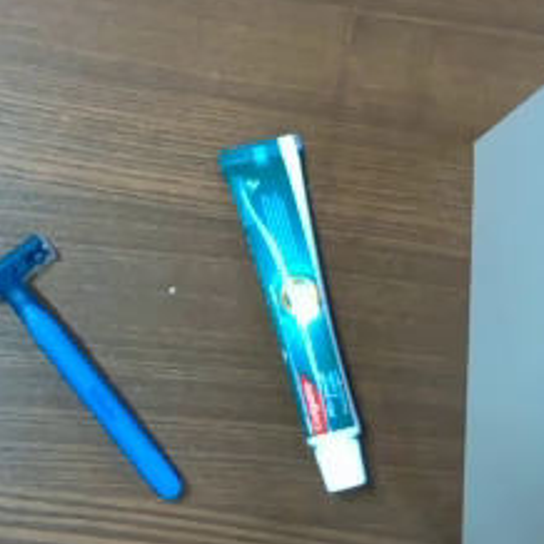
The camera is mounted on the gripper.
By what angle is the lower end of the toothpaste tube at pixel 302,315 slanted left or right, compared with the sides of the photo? 15 degrees right
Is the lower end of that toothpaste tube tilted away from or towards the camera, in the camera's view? towards the camera
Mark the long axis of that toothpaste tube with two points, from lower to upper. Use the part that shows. 348,489 and 256,143
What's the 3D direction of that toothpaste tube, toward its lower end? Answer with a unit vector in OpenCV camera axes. (0.24, 0.94, -0.23)
